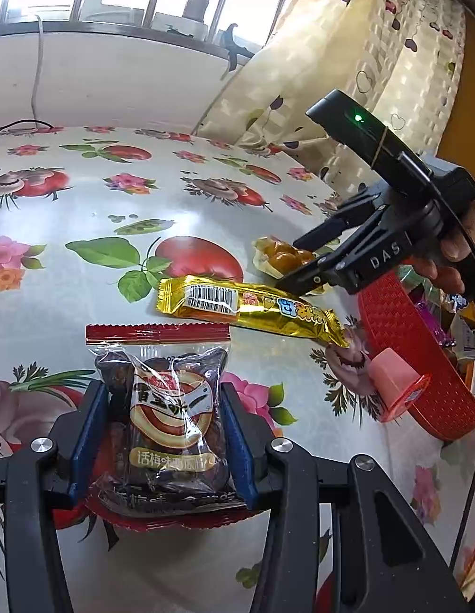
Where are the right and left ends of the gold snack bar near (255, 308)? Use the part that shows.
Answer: (351, 331) and (158, 288)
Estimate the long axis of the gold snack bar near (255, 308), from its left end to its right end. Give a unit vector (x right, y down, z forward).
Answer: x=0.88, y=0.18, z=0.44
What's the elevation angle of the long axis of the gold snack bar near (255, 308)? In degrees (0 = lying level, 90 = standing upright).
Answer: 3°
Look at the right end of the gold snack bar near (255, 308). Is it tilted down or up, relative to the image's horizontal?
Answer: down
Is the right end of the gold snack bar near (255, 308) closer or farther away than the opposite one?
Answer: farther away
